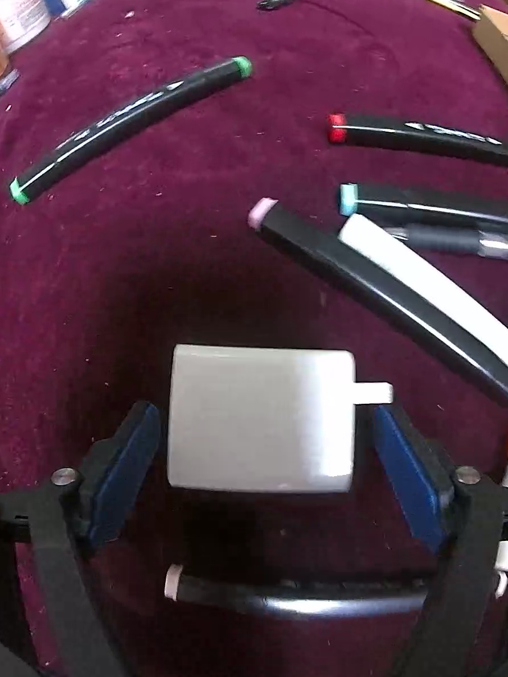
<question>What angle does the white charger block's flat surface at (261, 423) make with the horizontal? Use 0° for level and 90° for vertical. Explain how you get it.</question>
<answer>Normal (right, down, forward): (0.02, -0.18, -0.98)
Up: (0.01, -0.19, -0.98)
Result: 1°</answer>
